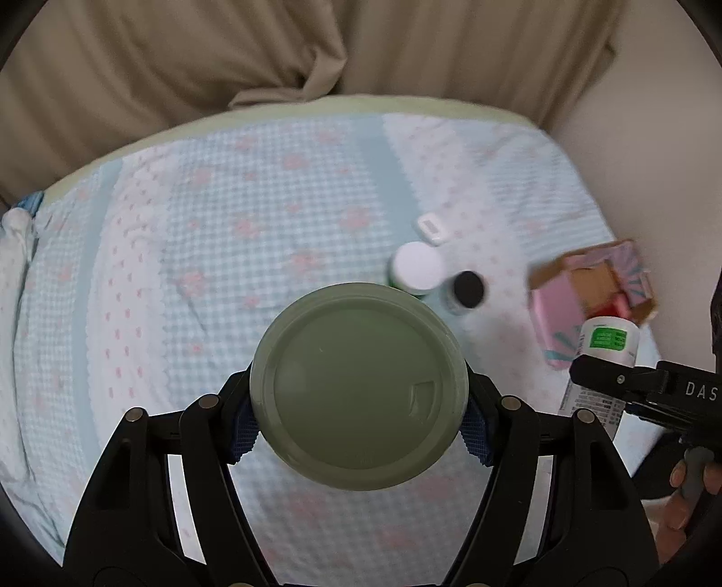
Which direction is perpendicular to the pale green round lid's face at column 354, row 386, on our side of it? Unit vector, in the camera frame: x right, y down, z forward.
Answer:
(0.03, -0.25, -0.97)
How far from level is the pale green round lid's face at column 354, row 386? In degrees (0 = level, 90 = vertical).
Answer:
8°
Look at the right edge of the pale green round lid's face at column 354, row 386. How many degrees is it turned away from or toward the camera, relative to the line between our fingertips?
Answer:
away by 1°
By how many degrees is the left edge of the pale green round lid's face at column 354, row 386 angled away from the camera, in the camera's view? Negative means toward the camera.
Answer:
0
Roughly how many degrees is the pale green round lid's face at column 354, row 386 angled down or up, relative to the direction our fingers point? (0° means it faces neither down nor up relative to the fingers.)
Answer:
up by 32°
